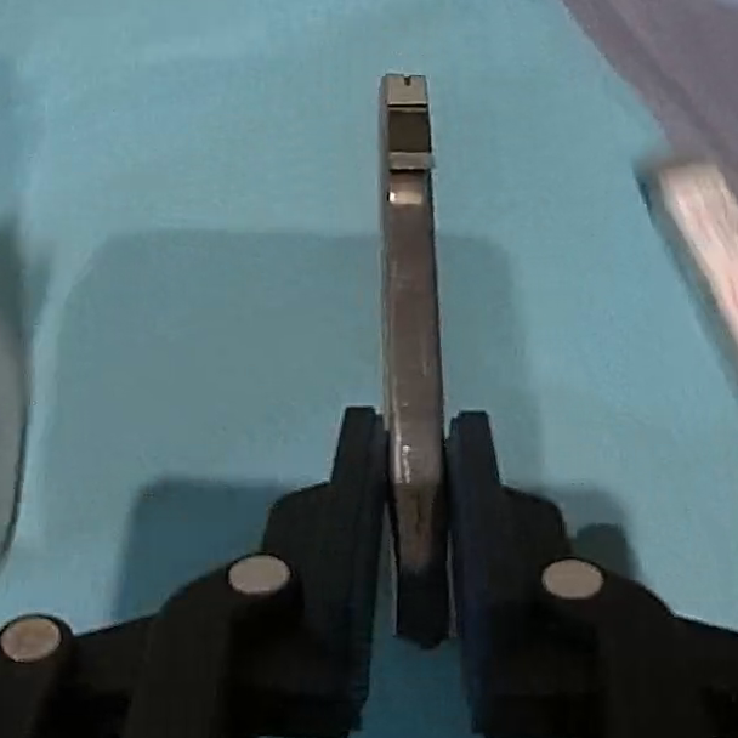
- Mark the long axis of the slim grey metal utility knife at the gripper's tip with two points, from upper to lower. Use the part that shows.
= (x=404, y=74) and (x=422, y=647)
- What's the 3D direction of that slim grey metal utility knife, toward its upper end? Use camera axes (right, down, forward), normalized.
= [0.00, -0.93, 0.36]
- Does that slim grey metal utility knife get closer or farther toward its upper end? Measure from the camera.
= farther
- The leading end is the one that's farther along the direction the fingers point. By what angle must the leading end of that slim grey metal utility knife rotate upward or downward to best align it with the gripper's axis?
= turn it 44 degrees downward
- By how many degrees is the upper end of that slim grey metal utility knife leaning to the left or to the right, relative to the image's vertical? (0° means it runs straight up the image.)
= 2 degrees to the left
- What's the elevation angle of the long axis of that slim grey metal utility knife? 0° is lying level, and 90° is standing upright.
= 2 degrees
